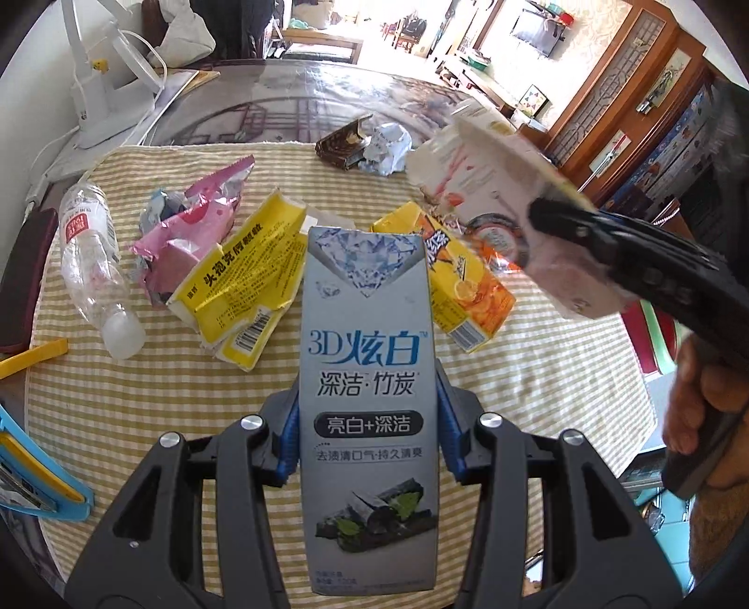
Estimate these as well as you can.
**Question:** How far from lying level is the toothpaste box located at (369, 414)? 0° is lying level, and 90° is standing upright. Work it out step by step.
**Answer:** Ends: upper (369, 226); lower (370, 596)
Axis, lower to upper (right, down, forward): (0.00, -0.95, 0.32)
Up: (0.28, -0.44, -0.85)
Result: 8°.

